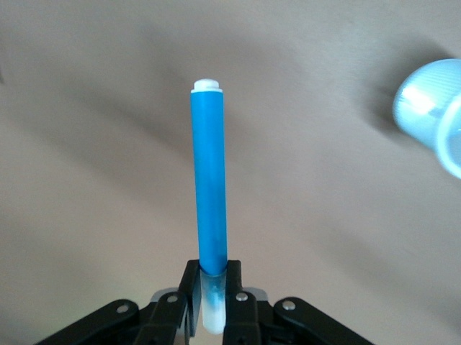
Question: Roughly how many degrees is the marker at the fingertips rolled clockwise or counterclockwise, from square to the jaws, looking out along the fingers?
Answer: 0°

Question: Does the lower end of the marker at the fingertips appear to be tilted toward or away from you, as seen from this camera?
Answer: away from me

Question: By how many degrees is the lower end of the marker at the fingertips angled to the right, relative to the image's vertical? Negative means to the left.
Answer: 2

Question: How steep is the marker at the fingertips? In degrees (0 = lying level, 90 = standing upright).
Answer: 11°

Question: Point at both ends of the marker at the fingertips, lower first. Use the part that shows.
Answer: x=215, y=333 and x=207, y=79

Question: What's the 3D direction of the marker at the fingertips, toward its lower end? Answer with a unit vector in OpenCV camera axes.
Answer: x=0.01, y=0.98, z=0.20

